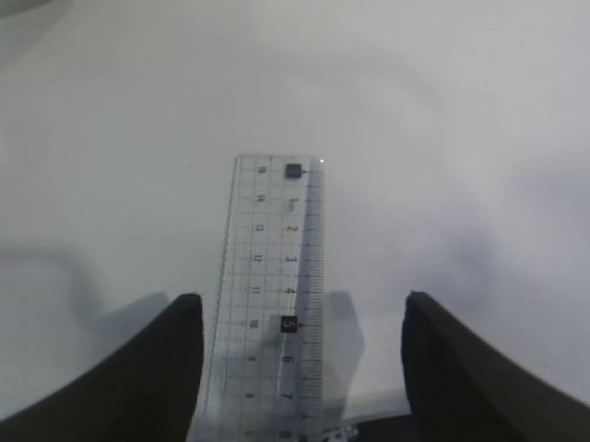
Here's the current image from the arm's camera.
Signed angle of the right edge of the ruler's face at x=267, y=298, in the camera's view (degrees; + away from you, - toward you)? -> 0
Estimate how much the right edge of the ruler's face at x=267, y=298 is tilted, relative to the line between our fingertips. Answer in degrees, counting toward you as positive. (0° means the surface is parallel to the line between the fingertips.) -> -4
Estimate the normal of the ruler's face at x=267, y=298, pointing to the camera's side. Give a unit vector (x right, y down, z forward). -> [0.06, -0.20, -0.98]
